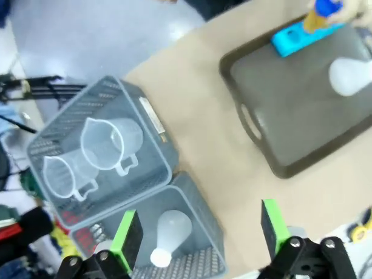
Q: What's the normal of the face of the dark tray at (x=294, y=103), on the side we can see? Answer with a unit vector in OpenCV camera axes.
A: (-0.17, 0.15, -0.97)
